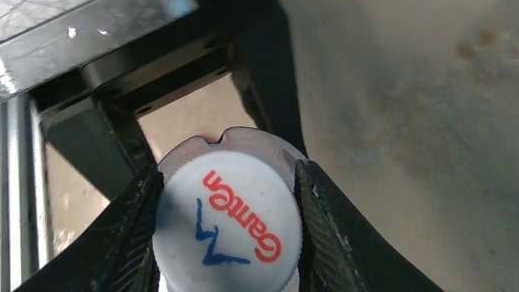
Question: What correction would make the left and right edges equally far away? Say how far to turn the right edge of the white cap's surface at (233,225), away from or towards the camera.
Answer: turn it 3° away from the camera

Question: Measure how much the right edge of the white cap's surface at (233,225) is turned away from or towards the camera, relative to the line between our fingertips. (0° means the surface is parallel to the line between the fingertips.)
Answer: 3° towards the camera

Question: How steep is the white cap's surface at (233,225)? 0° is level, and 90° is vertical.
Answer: 9°

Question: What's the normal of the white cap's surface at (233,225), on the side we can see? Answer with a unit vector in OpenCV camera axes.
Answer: [0.00, -0.09, -1.00]

